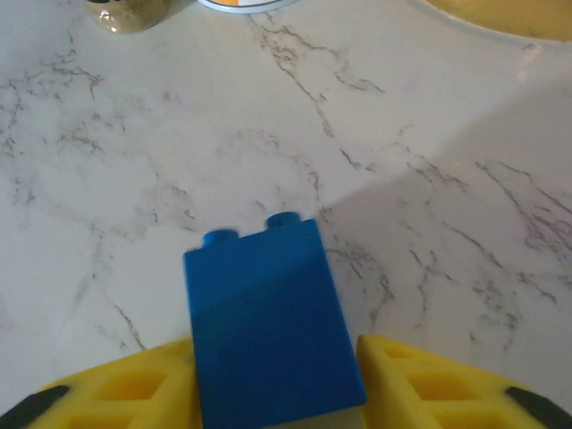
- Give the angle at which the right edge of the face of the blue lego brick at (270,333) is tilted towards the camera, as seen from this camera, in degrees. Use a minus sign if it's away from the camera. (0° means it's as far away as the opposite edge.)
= 5
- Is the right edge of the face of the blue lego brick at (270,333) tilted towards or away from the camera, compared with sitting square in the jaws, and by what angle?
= 2 degrees towards the camera
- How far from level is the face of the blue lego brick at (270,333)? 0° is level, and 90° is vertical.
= 6 degrees
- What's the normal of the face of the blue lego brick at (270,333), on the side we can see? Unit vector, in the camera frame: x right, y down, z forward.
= (-0.04, -0.34, -0.94)
